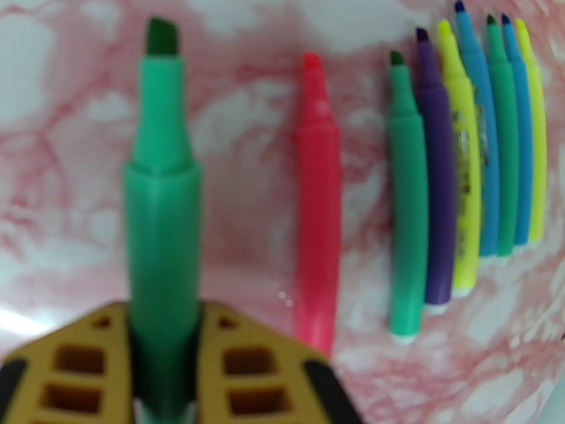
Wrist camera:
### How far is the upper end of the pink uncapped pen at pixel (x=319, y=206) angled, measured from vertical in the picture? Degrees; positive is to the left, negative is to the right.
0

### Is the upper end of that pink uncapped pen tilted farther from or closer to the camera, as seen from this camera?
Closer.

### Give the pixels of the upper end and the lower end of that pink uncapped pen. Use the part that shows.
(x=310, y=52) and (x=310, y=357)

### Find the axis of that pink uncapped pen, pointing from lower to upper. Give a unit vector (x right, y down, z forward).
[-0.03, -0.99, -0.16]

